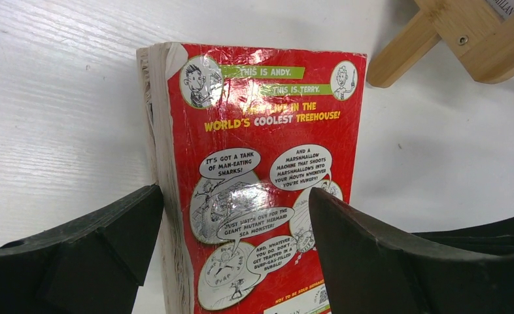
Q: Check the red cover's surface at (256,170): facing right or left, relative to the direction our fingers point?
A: Right.
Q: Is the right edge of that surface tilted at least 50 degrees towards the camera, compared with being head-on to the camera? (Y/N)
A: N
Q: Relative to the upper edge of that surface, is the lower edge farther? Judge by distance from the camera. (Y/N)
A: Y
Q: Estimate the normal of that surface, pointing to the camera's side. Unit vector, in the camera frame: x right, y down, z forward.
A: [0.54, 0.26, -0.80]
